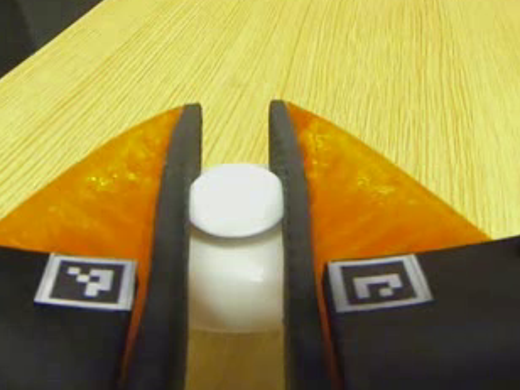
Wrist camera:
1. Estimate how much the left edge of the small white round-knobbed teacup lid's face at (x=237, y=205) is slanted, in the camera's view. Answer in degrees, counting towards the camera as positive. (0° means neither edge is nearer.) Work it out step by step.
Normal (right, down, forward): x=0.02, y=-0.65, z=-0.76
Result: 0
